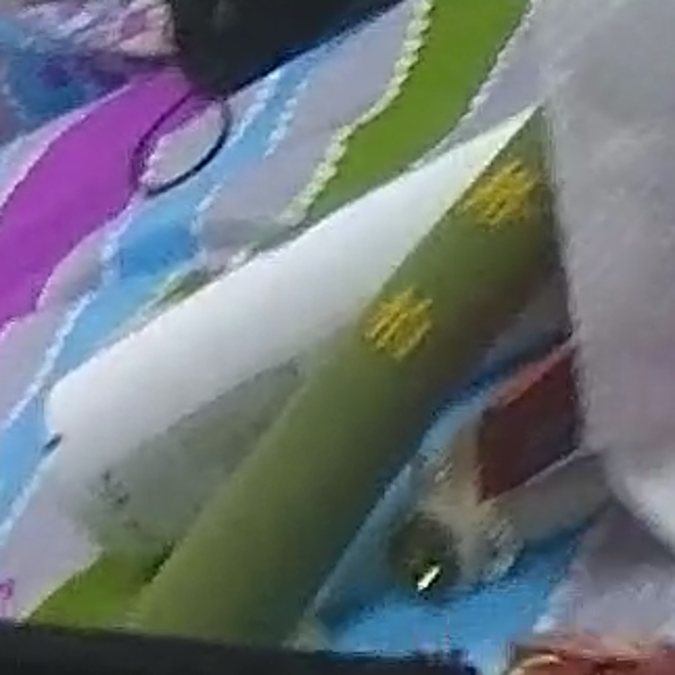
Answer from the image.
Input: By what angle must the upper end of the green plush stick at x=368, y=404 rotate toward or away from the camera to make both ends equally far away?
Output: turn it away from the camera by 7°
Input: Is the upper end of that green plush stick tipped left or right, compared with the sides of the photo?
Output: right
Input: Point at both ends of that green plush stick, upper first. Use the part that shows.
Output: x=574, y=151 and x=181, y=670
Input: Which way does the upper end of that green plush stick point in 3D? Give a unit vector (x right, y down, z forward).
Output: [0.63, -0.77, -0.10]
